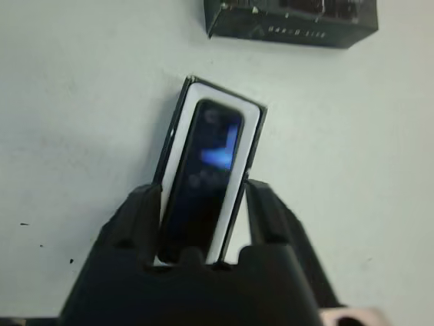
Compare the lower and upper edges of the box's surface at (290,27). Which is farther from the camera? lower
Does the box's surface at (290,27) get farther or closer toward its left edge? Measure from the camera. closer
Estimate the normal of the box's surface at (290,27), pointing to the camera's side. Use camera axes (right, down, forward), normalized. [0.09, 0.99, -0.08]
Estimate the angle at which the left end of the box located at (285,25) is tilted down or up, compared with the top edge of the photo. up by 4 degrees
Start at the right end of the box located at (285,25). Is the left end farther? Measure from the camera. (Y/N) N
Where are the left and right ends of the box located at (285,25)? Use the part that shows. (204,22) and (376,32)
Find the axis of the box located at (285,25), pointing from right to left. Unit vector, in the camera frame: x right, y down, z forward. [-0.96, 0.07, -0.29]
